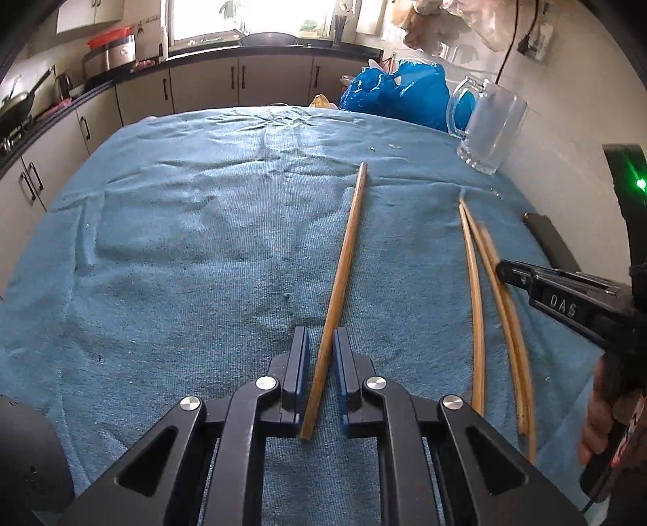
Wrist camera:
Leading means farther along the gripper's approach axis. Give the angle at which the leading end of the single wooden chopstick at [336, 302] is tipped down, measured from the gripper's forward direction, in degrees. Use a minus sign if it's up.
-38
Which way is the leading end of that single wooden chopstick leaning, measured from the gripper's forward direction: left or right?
right
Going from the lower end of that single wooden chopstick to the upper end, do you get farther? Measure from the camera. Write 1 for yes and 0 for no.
1
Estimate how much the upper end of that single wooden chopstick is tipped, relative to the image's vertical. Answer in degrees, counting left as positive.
-12
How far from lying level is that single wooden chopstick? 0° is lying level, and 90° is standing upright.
1 degree
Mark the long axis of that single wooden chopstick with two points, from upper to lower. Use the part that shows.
[364, 162] and [304, 439]
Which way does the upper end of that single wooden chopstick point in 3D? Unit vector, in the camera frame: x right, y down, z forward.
[0.21, -0.76, 0.61]
